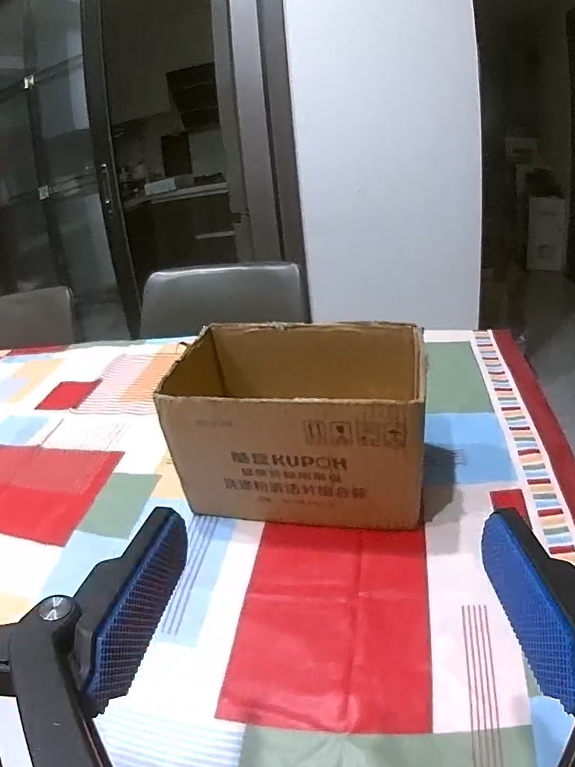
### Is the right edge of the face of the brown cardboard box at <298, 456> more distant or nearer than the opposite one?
nearer

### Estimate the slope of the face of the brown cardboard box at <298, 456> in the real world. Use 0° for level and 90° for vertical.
87 degrees

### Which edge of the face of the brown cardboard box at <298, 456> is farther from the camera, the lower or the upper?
the lower edge

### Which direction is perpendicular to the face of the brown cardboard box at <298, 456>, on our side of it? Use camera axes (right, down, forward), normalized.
[-0.23, 0.54, -0.81]

